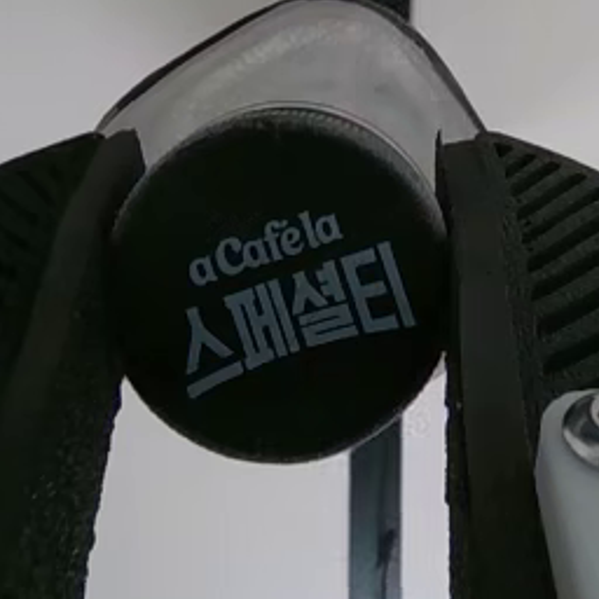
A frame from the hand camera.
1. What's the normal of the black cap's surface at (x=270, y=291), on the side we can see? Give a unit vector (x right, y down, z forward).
(-0.11, 0.37, -0.92)
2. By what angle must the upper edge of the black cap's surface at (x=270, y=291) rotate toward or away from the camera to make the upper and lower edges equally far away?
Turn it away from the camera by 22°
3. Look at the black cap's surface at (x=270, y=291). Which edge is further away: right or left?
The left edge
